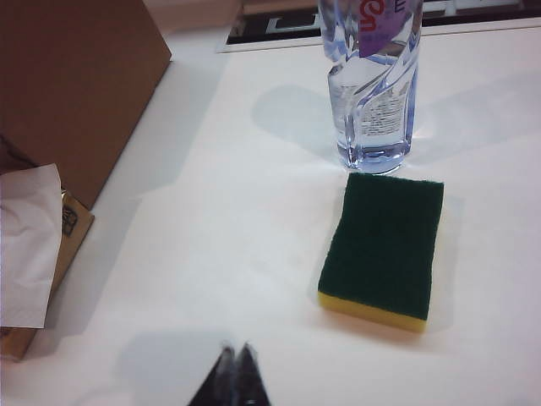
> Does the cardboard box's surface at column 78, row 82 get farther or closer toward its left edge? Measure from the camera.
closer
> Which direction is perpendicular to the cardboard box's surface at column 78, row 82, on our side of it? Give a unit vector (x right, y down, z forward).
(0.94, 0.06, -0.32)
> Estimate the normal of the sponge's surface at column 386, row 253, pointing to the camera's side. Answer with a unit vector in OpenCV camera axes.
(-0.22, -0.53, -0.82)
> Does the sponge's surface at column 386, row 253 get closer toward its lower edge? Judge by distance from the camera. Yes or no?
yes
